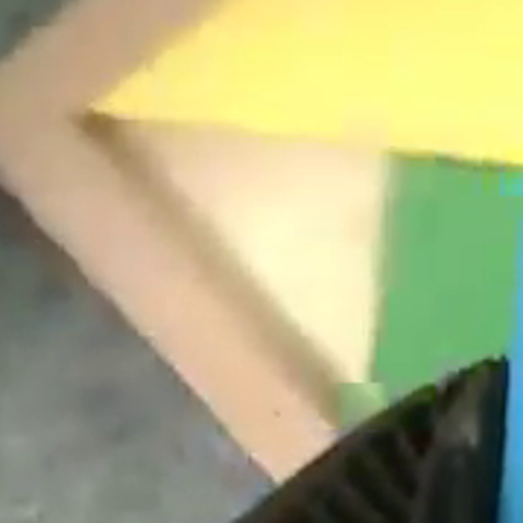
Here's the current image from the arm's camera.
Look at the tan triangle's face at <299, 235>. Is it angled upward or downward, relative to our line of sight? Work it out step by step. Normal (right, down, forward): x=-0.16, y=0.24, z=-0.96
Result: Downward
